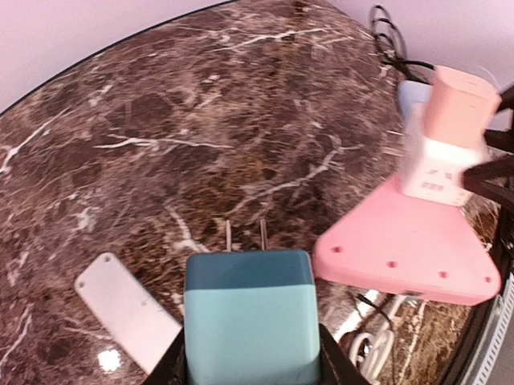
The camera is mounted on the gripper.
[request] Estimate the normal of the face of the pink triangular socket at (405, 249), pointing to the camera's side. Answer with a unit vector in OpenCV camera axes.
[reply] [-0.06, -0.55, -0.84]
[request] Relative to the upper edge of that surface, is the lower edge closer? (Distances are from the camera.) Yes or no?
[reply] yes
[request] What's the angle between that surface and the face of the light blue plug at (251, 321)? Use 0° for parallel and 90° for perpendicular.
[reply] 7 degrees
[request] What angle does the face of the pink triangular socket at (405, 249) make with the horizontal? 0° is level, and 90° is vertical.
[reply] 18 degrees
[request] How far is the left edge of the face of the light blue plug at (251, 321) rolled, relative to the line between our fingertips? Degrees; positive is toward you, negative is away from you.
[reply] 2
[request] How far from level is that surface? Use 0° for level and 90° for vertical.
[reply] 11 degrees
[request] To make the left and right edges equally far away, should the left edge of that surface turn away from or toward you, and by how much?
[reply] turn it away from me by 1 degree
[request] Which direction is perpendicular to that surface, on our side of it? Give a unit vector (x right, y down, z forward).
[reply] [0.04, -0.49, -0.87]
